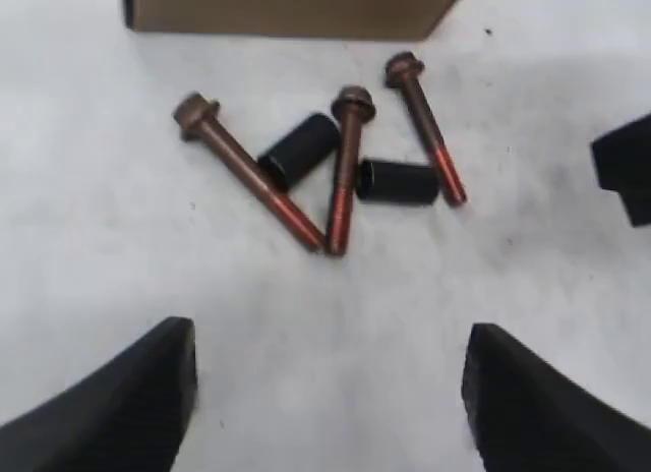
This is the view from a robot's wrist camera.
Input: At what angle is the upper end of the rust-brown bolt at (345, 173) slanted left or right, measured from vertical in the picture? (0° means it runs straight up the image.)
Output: Right by 7°.
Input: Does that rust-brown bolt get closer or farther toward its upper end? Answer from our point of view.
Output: Farther.
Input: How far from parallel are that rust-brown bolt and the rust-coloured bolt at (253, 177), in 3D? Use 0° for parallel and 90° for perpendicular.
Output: 56°.
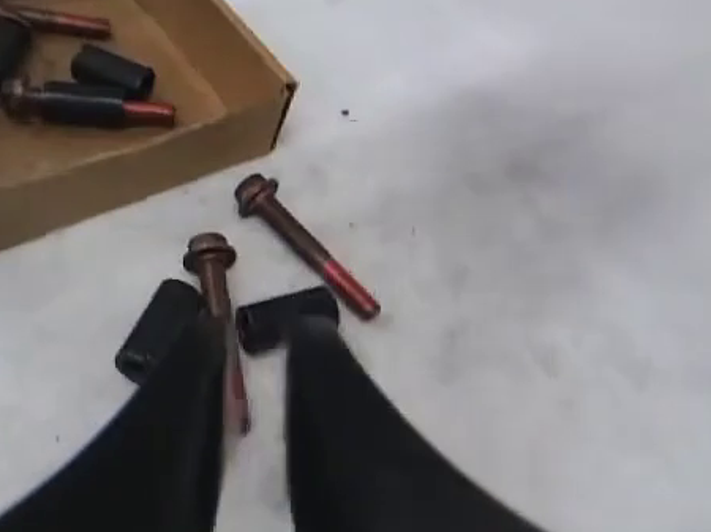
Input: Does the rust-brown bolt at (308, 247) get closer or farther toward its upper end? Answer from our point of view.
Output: Farther.
